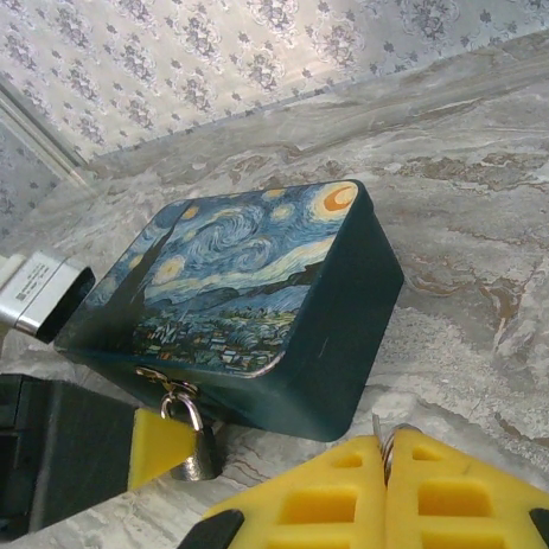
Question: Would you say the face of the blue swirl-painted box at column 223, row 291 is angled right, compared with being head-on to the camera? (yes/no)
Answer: no

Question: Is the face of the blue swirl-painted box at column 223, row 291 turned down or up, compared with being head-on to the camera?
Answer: up

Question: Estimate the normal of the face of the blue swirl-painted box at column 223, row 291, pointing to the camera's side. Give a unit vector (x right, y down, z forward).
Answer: (-0.49, -0.63, -0.60)

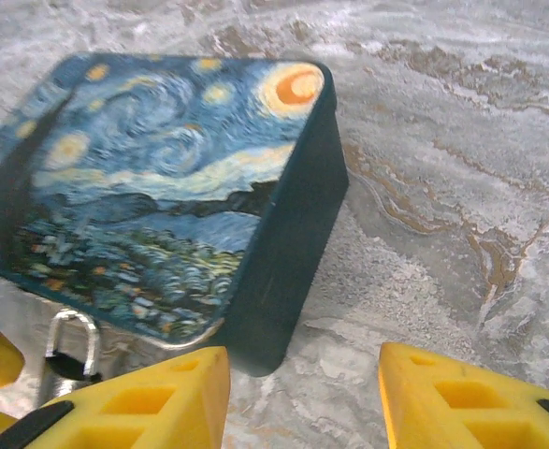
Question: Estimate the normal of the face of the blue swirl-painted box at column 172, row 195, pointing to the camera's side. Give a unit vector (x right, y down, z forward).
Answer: (-0.29, -0.48, -0.83)

